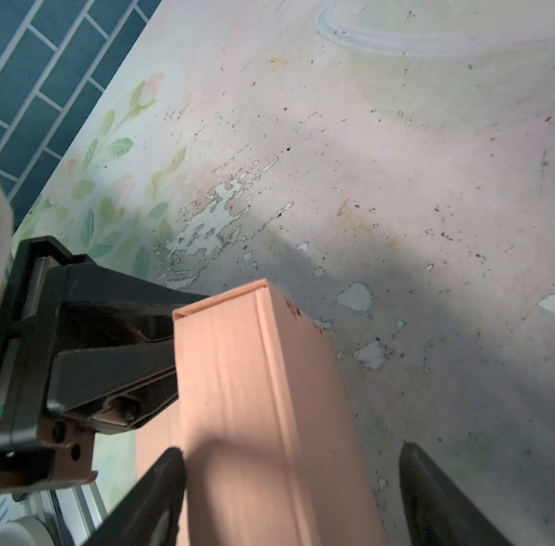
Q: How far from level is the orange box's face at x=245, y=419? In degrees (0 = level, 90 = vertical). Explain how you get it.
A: Normal (right, down, forward): (-0.28, -0.39, -0.88)
Up: (-0.47, -0.30, -0.83)
Result: 12 degrees
